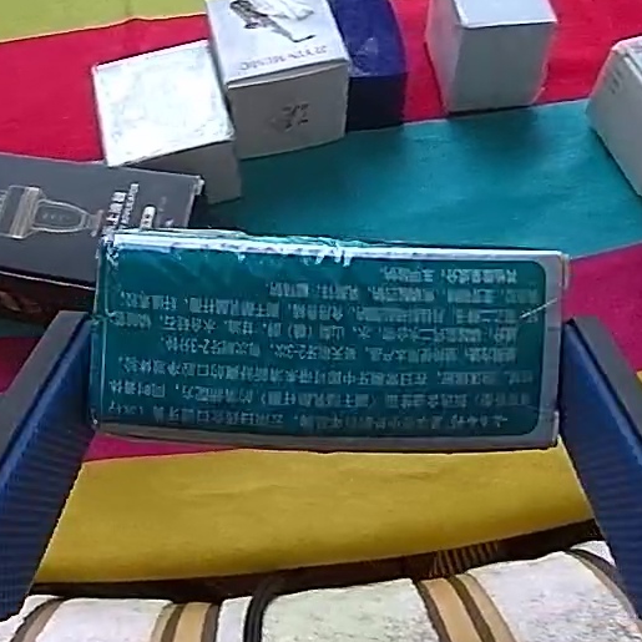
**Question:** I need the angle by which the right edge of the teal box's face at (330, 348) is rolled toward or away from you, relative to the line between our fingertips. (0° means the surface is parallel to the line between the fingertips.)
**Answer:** 3° away

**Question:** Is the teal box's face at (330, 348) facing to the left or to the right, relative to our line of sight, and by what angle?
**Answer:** 4° right

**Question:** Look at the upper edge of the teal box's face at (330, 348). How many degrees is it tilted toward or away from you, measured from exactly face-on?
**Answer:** 5° toward

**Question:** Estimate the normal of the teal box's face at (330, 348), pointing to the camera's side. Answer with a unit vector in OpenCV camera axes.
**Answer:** x=0.05, y=0.05, z=-1.00

